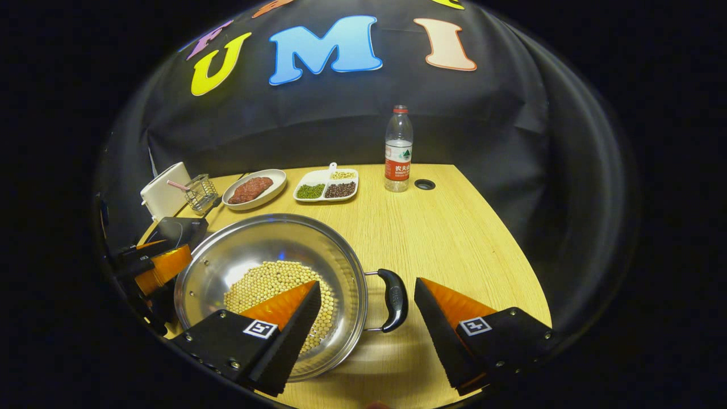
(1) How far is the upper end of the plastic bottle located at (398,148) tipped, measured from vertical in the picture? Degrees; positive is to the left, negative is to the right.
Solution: -3
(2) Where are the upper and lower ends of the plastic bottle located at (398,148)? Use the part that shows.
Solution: (399,105) and (395,191)
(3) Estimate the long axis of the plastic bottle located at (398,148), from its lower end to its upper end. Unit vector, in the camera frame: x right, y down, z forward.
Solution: (-0.01, -0.89, -0.45)
